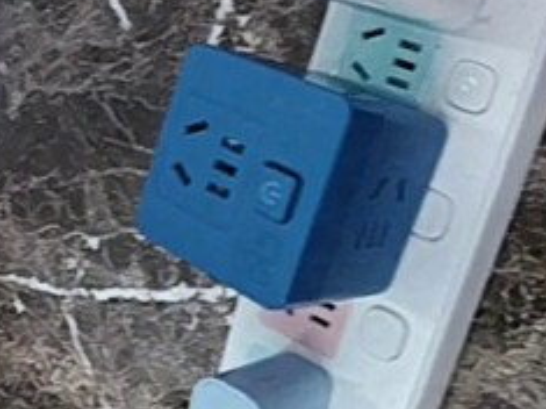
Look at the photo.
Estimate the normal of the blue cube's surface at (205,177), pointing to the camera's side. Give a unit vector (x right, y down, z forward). (-0.58, -0.02, -0.82)
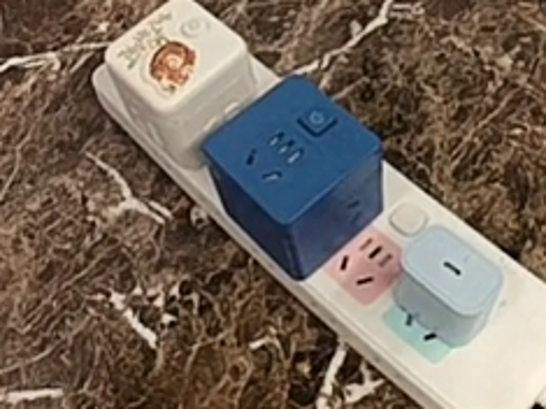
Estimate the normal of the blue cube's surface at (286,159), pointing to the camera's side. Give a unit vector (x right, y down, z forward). (-0.14, -0.50, -0.86)
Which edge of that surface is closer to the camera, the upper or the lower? lower
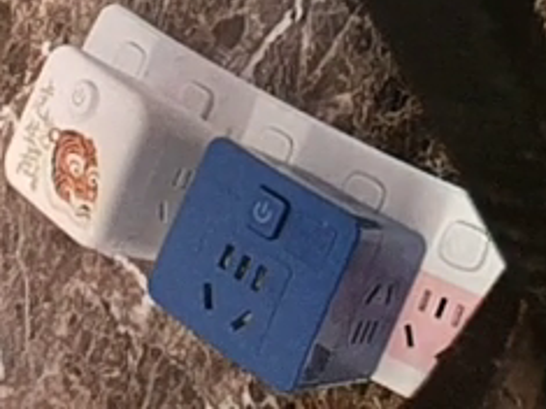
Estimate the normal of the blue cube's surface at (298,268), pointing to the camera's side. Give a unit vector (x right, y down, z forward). (-0.49, -0.13, -0.87)
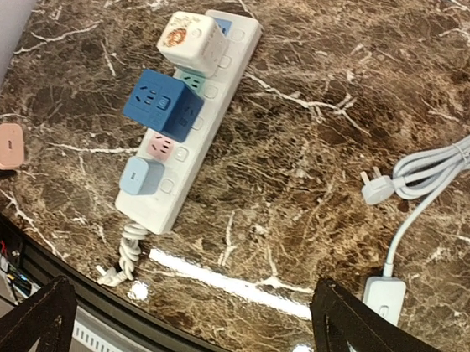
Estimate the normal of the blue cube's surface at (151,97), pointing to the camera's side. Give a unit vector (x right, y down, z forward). (-0.23, -0.11, -0.97)
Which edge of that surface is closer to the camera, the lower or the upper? lower
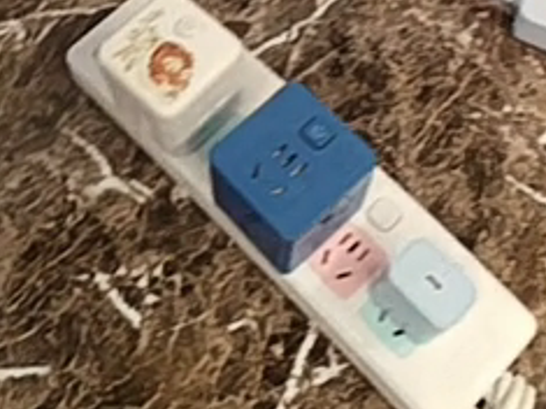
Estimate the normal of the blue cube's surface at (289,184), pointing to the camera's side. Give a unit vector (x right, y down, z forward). (0.01, -0.33, -0.94)
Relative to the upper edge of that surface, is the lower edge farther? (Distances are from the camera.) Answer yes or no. no
